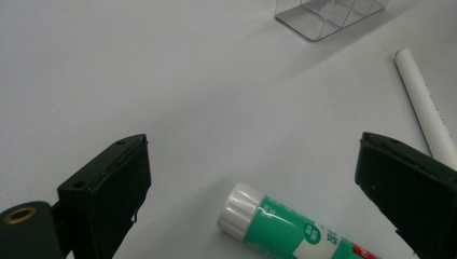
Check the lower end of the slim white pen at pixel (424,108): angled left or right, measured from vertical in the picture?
right
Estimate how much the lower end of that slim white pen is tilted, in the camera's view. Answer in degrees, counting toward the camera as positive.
38
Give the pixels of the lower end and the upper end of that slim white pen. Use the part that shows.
(450,170) and (400,50)
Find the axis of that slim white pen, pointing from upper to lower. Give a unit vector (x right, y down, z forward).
[-0.16, 0.81, -0.56]
